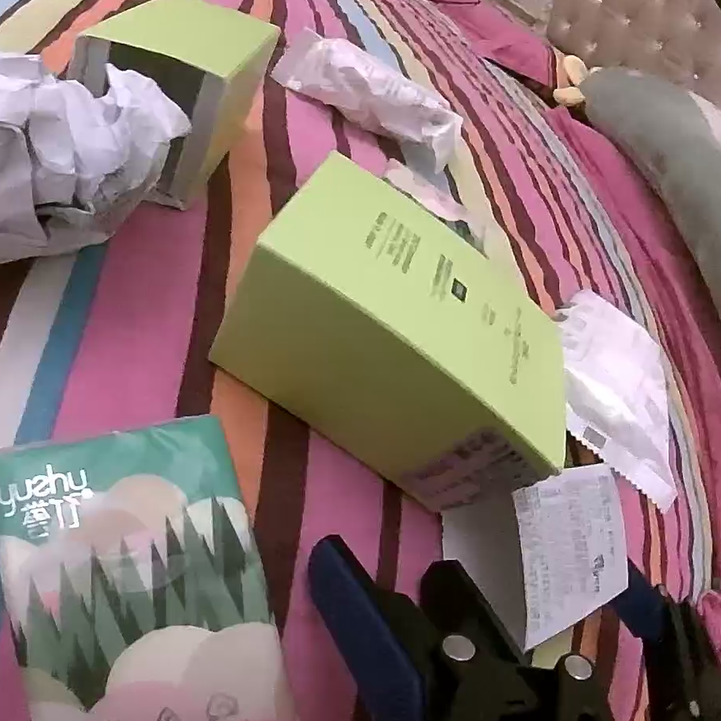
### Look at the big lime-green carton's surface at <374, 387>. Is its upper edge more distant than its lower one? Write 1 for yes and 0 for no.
0

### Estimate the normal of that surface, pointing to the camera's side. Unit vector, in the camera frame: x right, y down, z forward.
x=-0.31, y=0.66, z=-0.69

